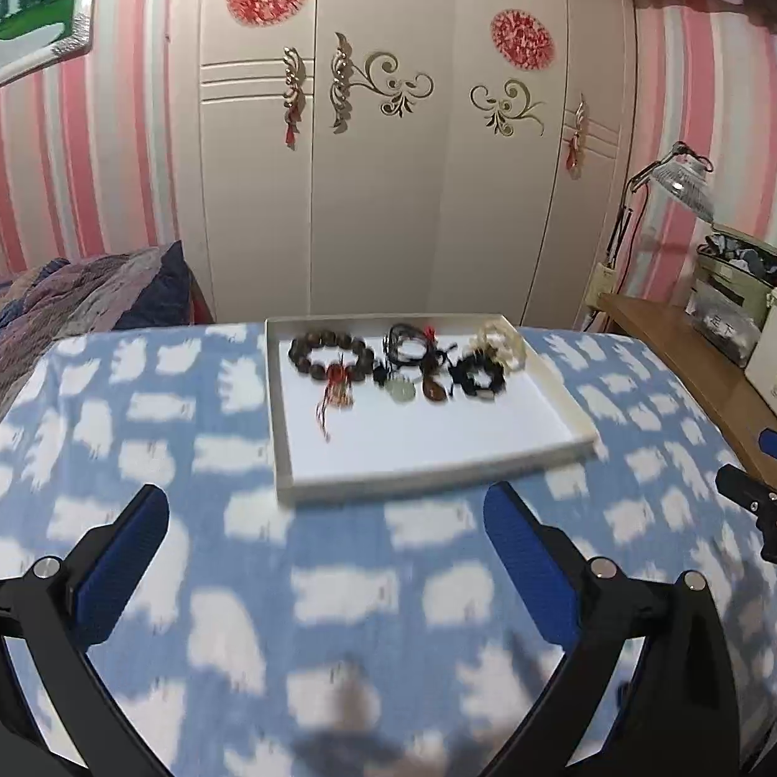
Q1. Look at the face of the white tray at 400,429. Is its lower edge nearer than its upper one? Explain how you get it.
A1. Normal (right, down, forward): [0.15, -0.74, -0.65]
Result: yes

